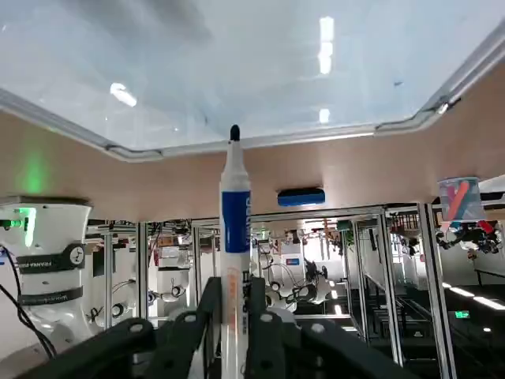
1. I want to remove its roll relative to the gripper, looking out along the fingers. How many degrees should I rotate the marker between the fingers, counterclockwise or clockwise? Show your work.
Ends: upper (234, 125); lower (235, 378)
Axis, lower to upper (right, down, forward): x=0.00, y=-1.00, z=-0.01
Fingers: x=0.02, y=-0.11, z=0.99
Result: 0 degrees
